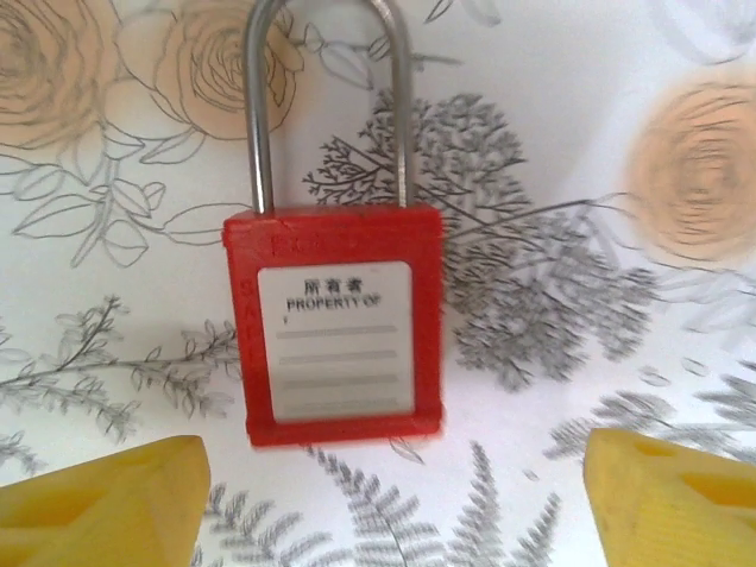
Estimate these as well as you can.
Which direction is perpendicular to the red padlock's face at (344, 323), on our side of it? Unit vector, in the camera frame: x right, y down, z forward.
[0.06, 0.25, -0.97]
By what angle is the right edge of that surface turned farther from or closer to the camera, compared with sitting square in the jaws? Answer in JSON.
{"direction": "farther", "degrees": 5}
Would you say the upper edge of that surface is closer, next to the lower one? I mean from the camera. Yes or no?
Yes.
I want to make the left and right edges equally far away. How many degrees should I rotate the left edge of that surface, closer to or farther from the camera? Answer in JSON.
{"turn": "none", "degrees": 0}
